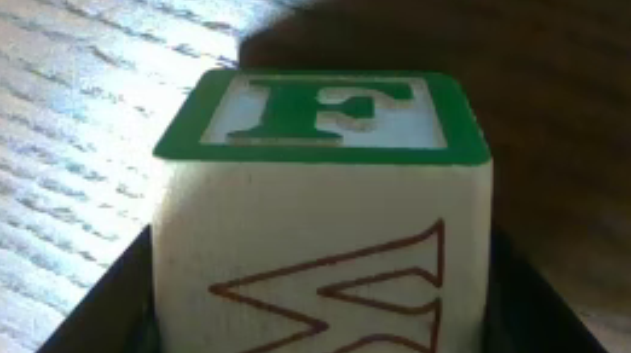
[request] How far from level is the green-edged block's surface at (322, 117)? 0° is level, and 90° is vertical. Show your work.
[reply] Normal (right, down, forward): (0.00, -0.90, -0.44)
Up: (-0.22, 0.37, -0.90)
Result: 86°.
